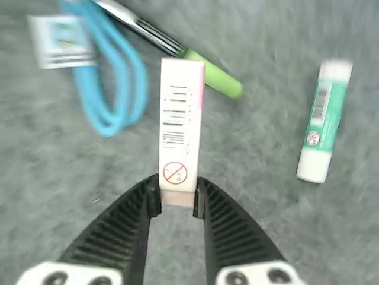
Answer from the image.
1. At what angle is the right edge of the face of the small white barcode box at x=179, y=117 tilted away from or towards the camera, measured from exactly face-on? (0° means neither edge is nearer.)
Towards by 4°
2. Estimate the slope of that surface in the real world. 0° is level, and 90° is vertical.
10°
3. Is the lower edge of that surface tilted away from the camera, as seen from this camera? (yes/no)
Yes
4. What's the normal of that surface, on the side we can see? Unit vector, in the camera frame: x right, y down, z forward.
x=-0.03, y=0.26, z=-0.97
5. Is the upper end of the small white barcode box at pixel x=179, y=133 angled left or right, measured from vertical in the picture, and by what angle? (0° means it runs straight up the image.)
Right by 3°
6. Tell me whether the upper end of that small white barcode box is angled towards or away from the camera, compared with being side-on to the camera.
Towards
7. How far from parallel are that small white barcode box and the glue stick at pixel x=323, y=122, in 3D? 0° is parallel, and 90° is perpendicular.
8°
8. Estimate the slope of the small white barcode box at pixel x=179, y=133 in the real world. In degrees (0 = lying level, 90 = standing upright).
9°
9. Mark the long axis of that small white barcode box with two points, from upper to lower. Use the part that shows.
x=183, y=59 and x=176, y=206
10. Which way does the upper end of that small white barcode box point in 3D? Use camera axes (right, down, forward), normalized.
x=0.05, y=-0.96, z=-0.28
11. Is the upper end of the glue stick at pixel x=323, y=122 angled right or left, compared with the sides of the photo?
Right
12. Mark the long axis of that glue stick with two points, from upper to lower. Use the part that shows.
x=337, y=59 and x=309, y=181
